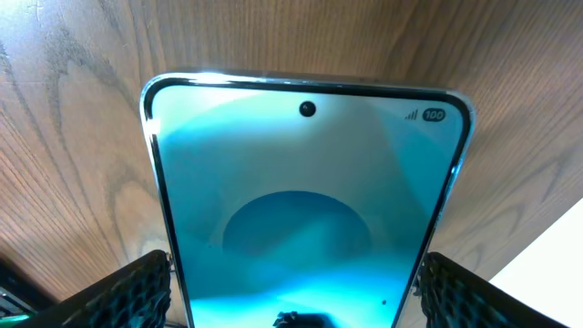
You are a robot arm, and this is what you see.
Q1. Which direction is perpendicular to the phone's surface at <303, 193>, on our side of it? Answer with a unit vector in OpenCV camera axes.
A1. [0.00, 0.49, -0.87]

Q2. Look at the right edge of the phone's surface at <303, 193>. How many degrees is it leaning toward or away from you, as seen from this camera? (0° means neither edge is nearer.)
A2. Away by 2°.

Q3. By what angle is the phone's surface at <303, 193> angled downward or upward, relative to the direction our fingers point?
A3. Down by 3°.

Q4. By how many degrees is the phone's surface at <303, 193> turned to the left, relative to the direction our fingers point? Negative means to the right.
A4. 0

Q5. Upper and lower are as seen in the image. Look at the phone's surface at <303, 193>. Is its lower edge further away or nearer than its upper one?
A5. Further away.

